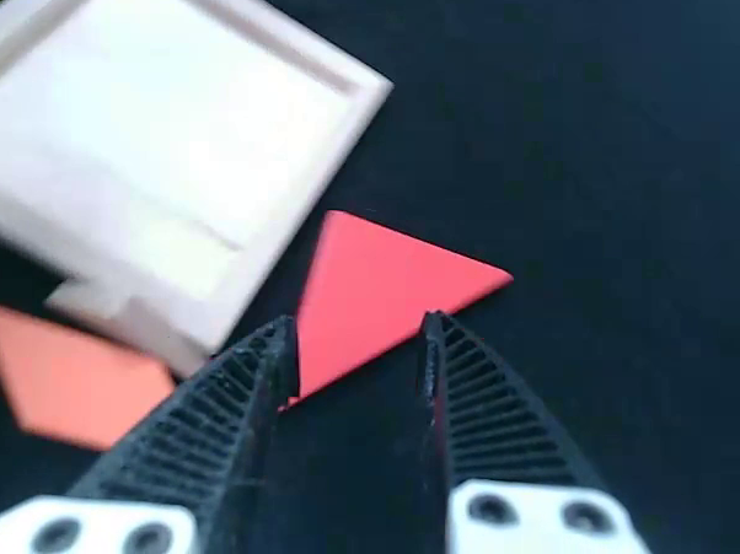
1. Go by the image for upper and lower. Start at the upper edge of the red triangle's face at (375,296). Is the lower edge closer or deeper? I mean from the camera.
Closer.
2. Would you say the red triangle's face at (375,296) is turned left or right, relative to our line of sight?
Right.
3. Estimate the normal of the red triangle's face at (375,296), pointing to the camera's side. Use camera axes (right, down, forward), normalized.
[0.28, -0.30, -0.91]
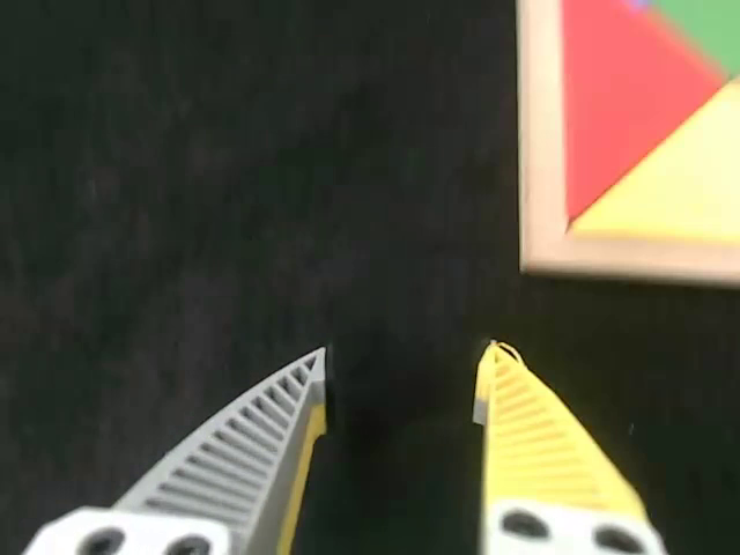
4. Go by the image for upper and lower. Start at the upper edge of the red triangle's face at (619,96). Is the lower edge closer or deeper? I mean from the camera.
Closer.
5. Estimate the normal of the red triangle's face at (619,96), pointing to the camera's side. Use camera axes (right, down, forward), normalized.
[0.06, -0.13, -0.99]
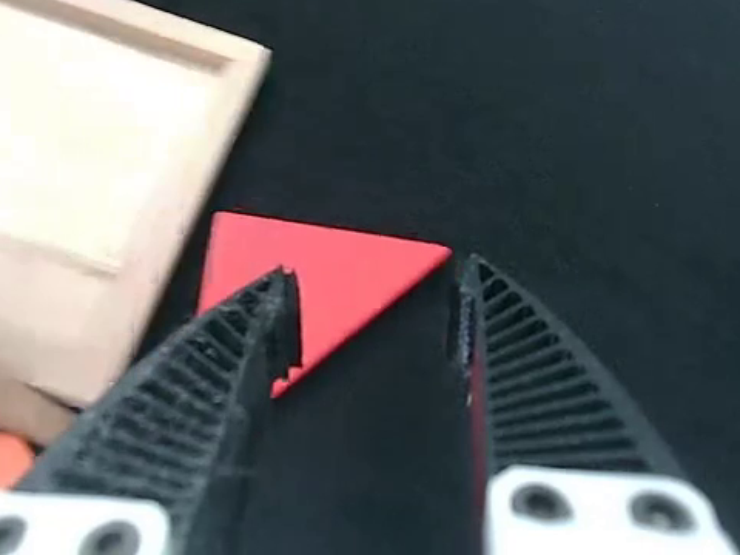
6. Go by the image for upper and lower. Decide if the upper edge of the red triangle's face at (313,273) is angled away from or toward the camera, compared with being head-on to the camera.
Away.
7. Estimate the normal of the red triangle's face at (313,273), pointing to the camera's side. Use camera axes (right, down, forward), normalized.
[0.24, -0.32, -0.91]
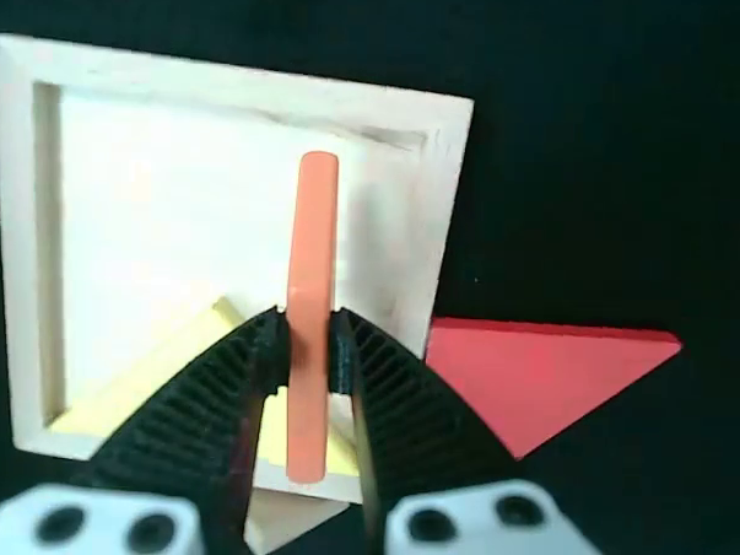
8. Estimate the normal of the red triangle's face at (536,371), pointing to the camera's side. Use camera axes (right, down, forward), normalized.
[-0.05, 0.38, -0.92]
